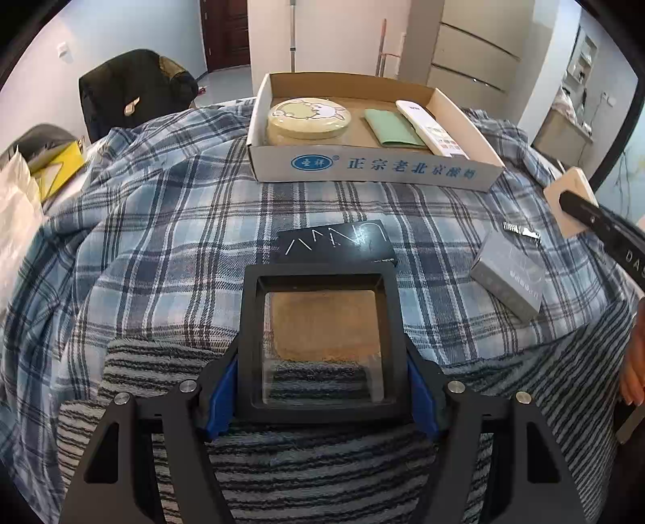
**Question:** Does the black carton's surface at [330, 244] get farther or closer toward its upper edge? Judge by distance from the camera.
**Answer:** Farther

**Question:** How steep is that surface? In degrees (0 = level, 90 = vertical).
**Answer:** 0 degrees

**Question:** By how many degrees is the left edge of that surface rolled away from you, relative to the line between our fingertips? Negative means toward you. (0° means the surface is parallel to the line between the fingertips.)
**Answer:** -2

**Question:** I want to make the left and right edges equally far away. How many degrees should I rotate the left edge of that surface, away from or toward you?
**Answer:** Turn it away from me by 5 degrees

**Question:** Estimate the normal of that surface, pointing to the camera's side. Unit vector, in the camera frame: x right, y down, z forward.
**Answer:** [0.04, -0.54, -0.84]

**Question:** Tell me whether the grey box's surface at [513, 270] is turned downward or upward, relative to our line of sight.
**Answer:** Up

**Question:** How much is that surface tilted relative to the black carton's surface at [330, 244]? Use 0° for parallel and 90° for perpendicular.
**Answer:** 1 degree

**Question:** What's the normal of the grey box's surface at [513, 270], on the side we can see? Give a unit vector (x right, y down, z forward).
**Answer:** [0.03, -0.55, -0.84]

